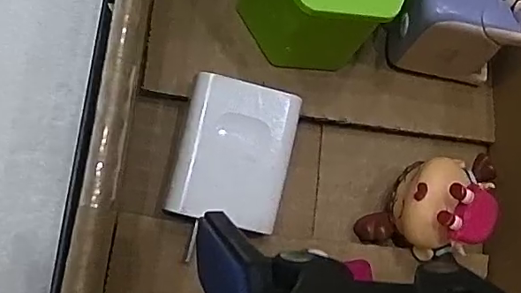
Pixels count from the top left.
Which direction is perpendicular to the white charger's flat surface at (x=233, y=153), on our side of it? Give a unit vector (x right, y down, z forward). (0.21, -0.09, -0.97)
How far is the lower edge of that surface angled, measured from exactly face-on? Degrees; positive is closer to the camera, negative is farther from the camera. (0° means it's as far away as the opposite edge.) 5
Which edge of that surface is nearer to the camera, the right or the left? Left.
